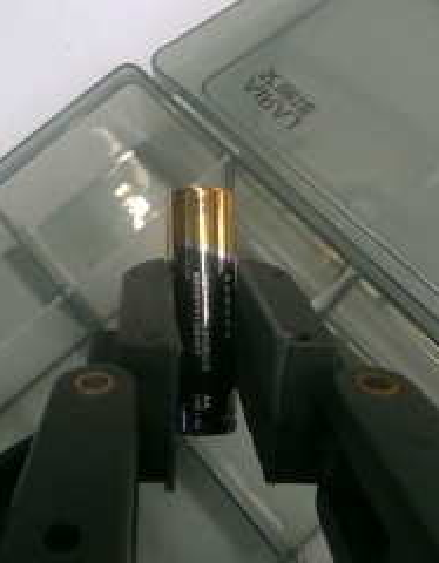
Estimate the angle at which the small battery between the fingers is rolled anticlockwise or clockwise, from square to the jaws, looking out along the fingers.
1° anticlockwise
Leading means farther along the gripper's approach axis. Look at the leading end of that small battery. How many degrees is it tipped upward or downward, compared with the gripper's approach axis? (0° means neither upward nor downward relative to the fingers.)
63° up
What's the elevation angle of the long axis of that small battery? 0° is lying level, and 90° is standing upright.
8°
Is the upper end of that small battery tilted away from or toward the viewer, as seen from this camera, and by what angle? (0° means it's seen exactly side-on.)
6° away
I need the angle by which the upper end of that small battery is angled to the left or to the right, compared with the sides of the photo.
2° left
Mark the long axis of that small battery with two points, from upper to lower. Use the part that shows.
201,186 and 210,432
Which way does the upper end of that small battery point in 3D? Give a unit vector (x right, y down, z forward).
[-0.04, -0.99, 0.16]
